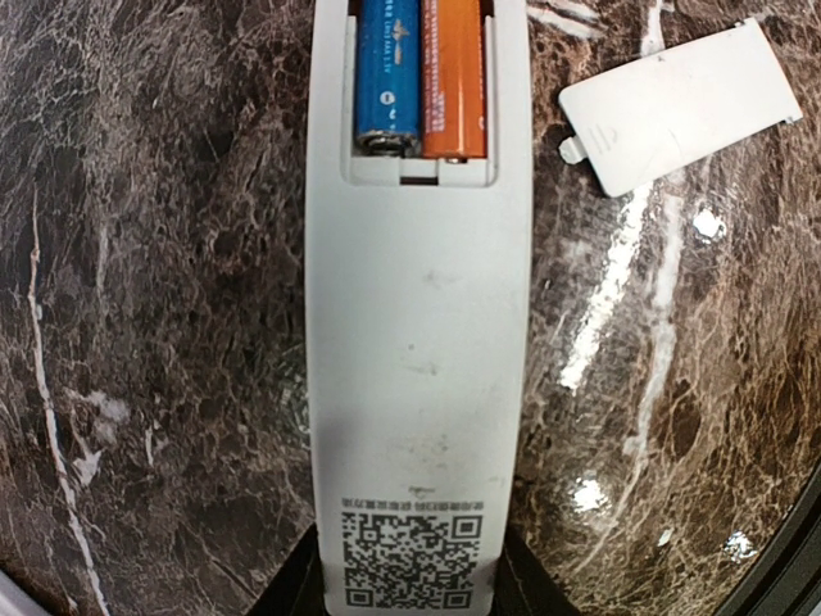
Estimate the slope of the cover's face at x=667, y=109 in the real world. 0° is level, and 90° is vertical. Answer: 1°
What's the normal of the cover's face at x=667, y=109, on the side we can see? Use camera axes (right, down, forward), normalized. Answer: x=-0.11, y=0.14, z=-0.98
